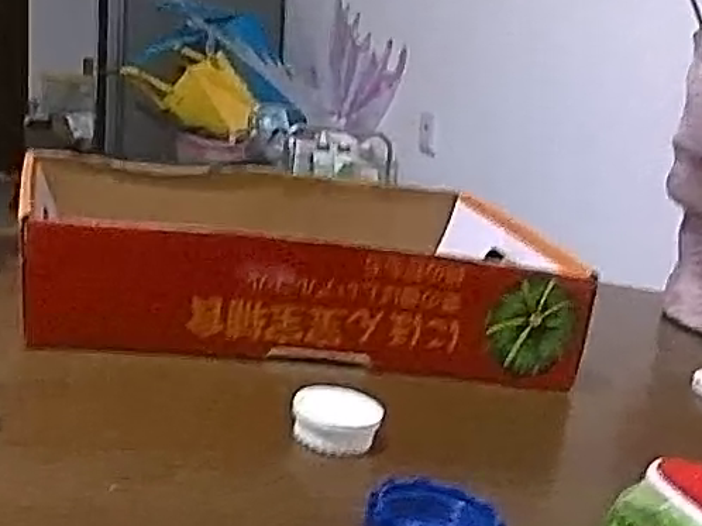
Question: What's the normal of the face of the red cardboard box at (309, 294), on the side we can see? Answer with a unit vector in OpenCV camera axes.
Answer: (0.26, 0.29, -0.92)

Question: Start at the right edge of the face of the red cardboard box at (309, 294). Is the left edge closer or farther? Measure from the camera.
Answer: closer

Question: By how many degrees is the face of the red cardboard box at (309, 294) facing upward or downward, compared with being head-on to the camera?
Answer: 19 deg down

